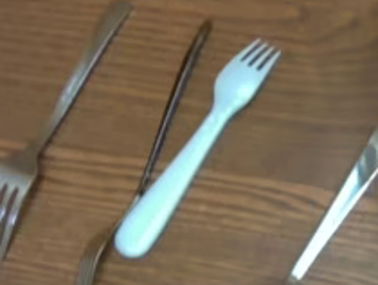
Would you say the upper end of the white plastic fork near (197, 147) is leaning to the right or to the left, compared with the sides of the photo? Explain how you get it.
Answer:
Ends: upper (268, 42); lower (124, 255)
Result: Right.
